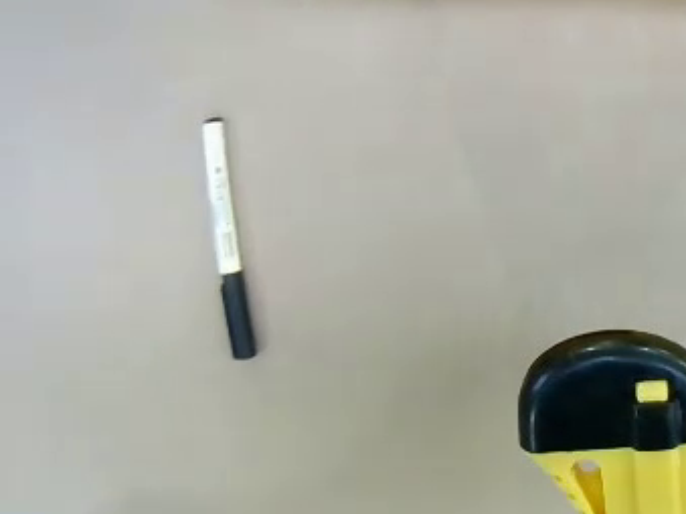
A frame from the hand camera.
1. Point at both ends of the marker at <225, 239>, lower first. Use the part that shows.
<246, 359> and <212, 118>
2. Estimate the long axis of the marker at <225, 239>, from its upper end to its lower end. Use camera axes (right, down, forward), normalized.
[0.16, 0.99, 0.03]
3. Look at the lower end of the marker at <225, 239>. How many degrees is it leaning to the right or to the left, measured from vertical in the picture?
right by 8 deg
